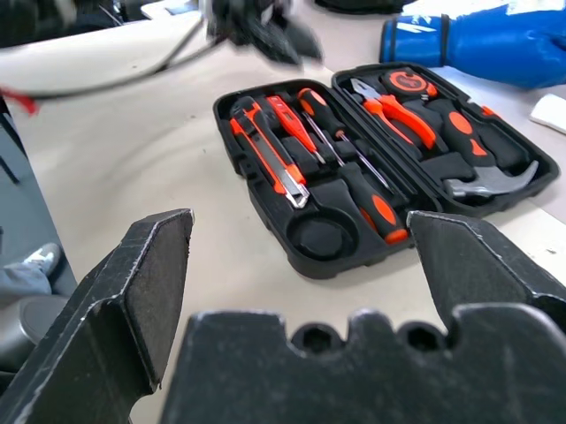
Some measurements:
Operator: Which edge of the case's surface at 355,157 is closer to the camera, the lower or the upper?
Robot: The lower edge
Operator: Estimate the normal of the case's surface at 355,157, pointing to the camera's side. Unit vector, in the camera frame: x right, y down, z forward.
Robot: (0.01, -0.62, -0.78)
